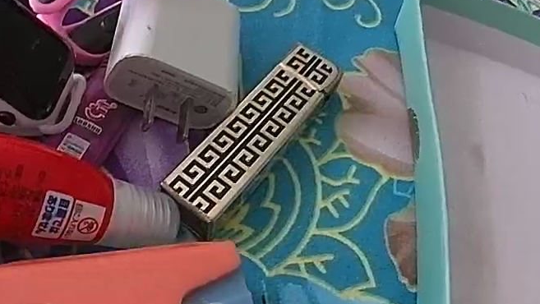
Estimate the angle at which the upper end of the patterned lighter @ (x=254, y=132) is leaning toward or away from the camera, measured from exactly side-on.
34 degrees away.
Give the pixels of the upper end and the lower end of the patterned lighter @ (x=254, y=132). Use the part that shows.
(x=325, y=54) and (x=182, y=210)
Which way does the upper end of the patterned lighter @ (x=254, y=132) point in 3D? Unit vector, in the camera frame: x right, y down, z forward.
(0.56, -0.63, 0.53)
